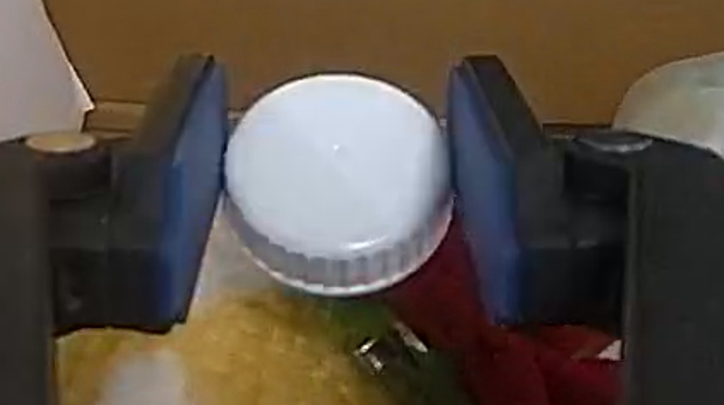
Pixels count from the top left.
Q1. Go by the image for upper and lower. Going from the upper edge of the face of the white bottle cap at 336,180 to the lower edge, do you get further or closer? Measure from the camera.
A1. closer

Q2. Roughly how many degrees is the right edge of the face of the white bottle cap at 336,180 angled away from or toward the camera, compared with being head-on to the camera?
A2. toward by 2 deg

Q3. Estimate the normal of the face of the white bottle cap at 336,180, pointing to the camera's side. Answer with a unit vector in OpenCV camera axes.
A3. (-0.01, -0.24, -0.97)

